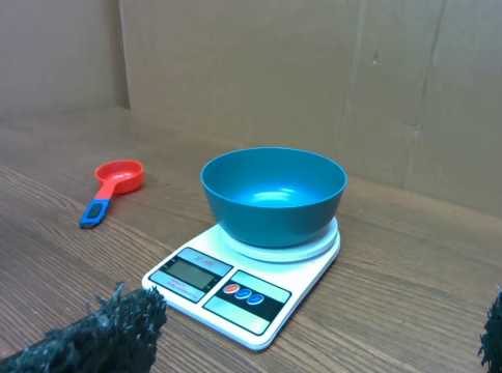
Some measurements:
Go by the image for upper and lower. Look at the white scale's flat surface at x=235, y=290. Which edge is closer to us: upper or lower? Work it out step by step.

Normal (right, down, forward): [-0.06, -0.85, -0.52]
Result: lower

